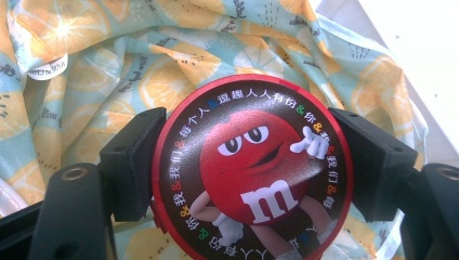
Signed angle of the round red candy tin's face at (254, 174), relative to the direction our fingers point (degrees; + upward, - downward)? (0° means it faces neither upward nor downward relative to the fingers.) 23
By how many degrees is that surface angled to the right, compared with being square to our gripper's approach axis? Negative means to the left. 2
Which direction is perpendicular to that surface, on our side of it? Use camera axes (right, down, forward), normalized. (0.04, -0.10, -0.99)
